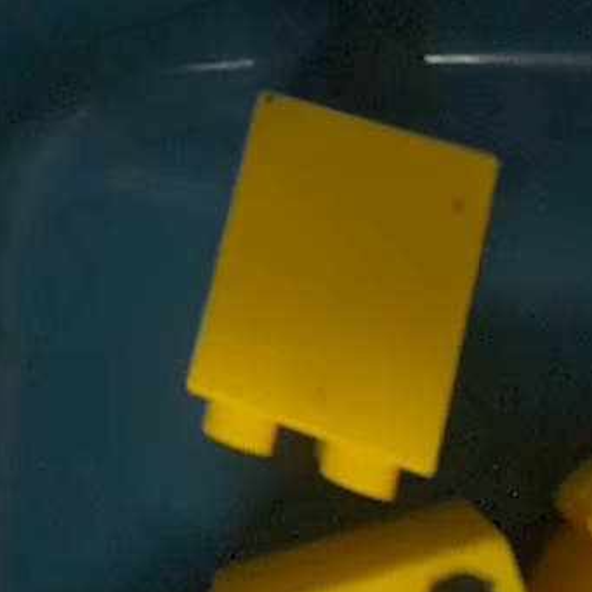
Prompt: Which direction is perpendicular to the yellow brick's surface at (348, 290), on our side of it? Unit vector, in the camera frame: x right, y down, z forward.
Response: [0.00, -0.02, -1.00]

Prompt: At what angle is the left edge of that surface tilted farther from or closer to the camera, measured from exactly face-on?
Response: 2 deg closer to the camera.

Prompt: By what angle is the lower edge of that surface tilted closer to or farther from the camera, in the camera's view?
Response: 1 deg closer to the camera.

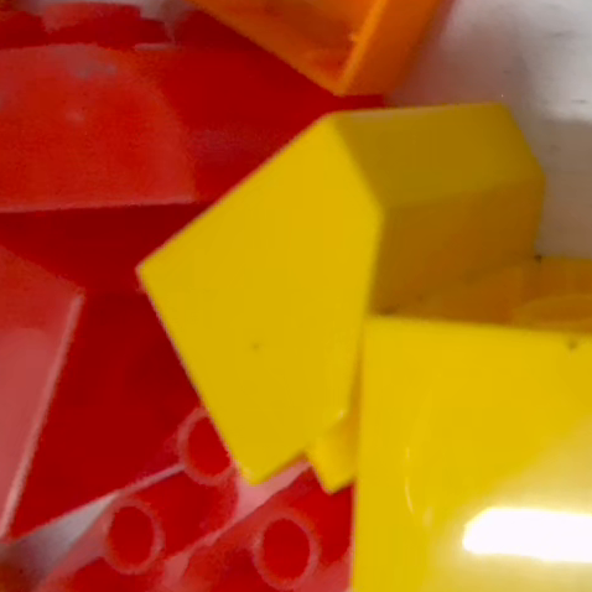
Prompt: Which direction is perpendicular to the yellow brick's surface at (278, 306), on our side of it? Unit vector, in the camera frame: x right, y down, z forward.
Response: [-0.70, 0.19, -0.69]

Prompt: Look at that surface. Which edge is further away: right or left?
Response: The left edge.

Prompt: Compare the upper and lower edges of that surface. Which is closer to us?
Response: The upper edge.

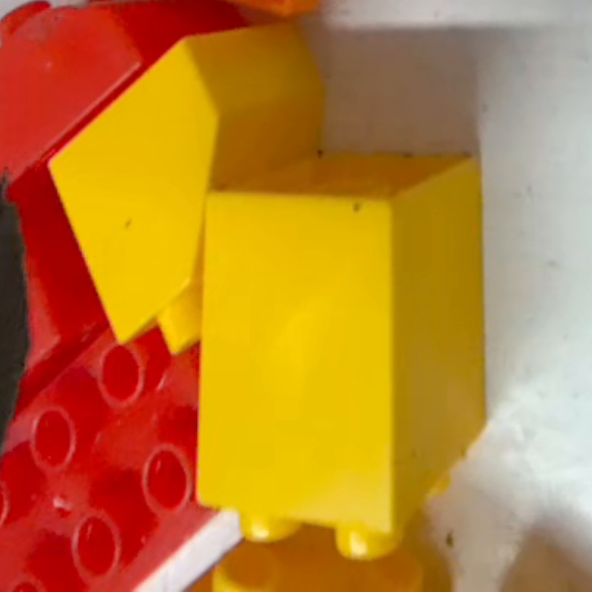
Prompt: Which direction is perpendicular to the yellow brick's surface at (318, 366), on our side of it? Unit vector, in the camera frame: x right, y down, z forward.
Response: [-0.52, 0.25, -0.82]

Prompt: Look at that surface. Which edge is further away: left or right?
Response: The left edge.

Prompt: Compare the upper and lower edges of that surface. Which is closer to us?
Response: The upper edge.

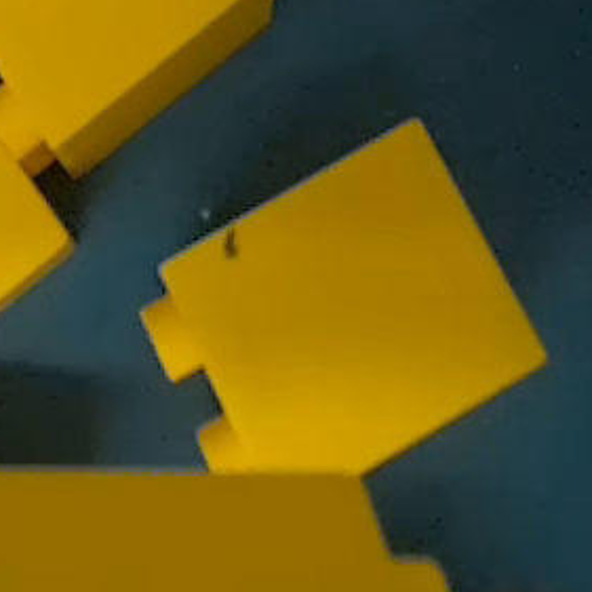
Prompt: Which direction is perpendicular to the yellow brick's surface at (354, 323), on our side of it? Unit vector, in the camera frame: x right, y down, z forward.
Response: [0.06, -0.03, -1.00]

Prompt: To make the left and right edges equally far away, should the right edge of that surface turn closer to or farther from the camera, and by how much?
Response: Turn it 6 deg closer to the camera.

